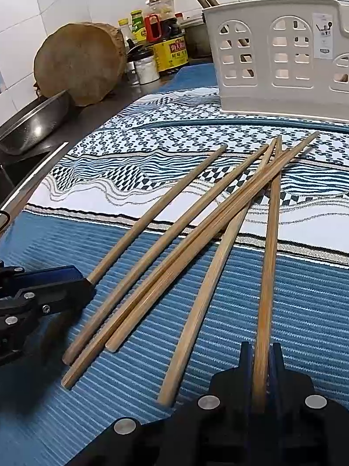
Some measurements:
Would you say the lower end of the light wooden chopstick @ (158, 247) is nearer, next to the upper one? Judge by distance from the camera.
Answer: yes
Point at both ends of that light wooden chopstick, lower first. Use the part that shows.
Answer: (65, 363) and (267, 145)
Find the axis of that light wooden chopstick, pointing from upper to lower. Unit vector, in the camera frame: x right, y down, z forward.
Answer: (-0.65, 0.67, -0.37)
